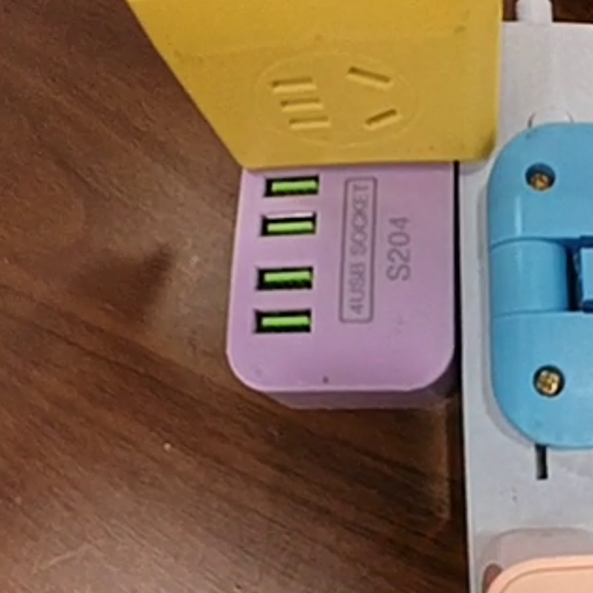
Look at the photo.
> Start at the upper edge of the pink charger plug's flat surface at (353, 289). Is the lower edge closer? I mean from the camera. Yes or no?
yes
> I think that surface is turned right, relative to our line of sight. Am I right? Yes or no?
no
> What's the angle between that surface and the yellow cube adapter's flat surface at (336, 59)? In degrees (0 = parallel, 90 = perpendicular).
87°
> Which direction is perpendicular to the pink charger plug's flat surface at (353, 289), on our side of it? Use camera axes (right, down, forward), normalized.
(-0.26, -0.25, -0.93)
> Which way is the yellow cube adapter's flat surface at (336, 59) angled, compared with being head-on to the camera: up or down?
down
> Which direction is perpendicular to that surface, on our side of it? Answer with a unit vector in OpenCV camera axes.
(-0.06, 0.95, -0.29)
